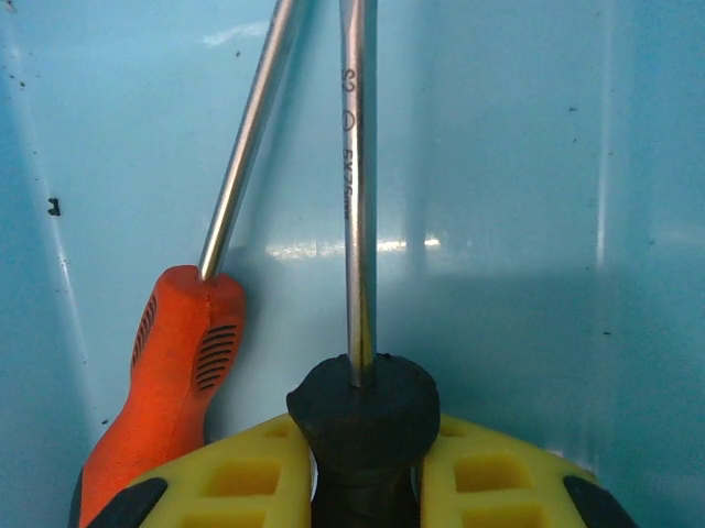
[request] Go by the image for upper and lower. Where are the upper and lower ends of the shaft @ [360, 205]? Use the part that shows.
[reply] [356, 0] and [364, 387]
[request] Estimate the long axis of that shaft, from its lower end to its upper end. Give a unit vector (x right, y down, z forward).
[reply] (-0.03, -0.98, -0.19)
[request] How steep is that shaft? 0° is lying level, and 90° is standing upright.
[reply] 3 deg
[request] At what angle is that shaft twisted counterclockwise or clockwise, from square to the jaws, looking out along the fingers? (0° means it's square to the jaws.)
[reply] 1 deg CCW
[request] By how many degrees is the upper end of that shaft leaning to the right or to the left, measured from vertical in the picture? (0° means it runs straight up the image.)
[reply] 1 deg left
